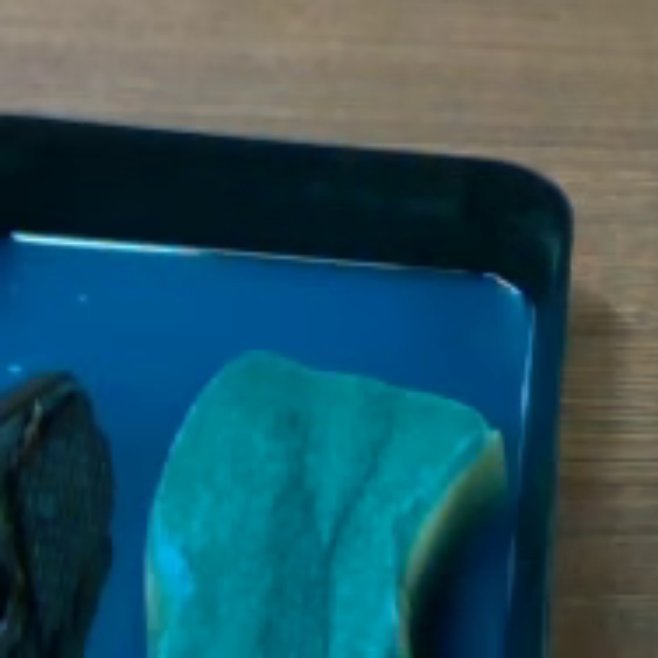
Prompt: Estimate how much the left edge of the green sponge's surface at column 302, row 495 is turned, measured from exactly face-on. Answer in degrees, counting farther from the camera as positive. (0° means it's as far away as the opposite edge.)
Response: 3

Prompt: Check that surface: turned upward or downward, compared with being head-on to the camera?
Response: upward

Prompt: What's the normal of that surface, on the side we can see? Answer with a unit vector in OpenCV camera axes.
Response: x=-0.02, y=-0.66, z=-0.75

